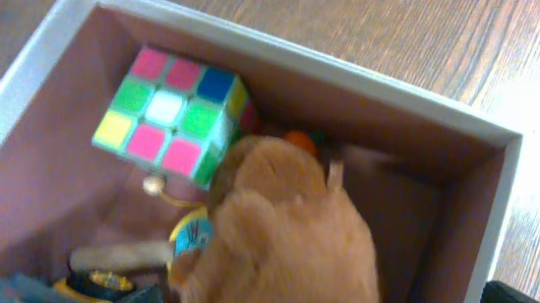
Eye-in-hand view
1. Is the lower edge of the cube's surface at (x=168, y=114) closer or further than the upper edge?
Closer
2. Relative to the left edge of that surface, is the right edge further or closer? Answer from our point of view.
Closer
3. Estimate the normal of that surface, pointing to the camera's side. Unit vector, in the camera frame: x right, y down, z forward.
x=-0.19, y=-0.30, z=-0.94
